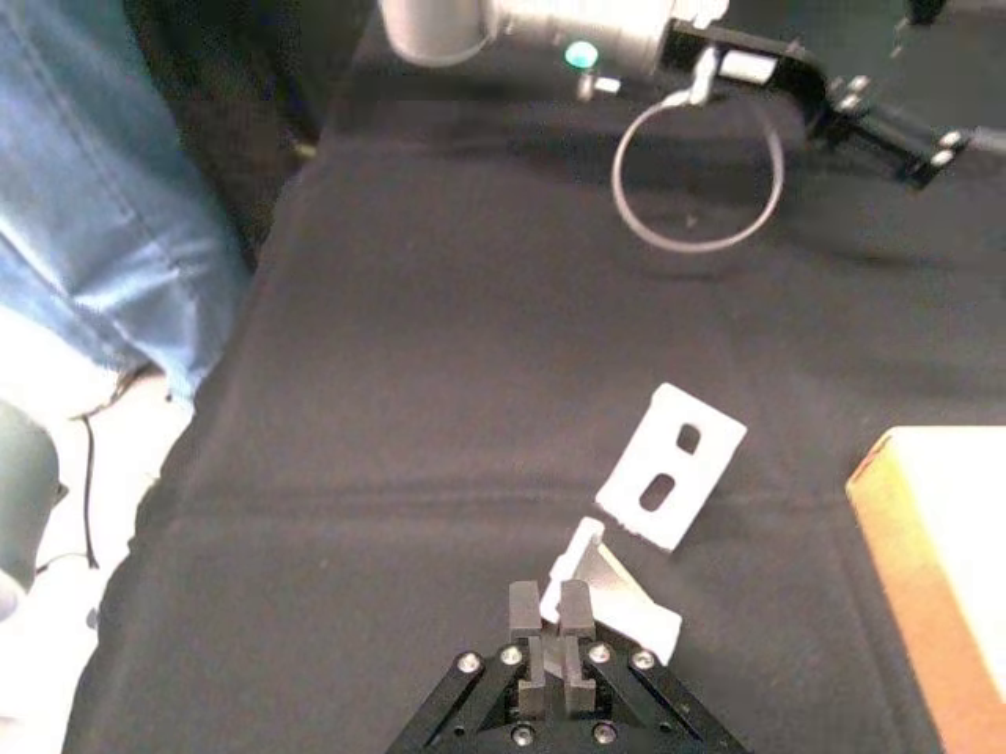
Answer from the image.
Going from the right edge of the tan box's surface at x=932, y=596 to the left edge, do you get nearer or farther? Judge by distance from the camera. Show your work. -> Normal (right, down, forward): [-1.00, -0.01, 0.03]
Result: Farther.
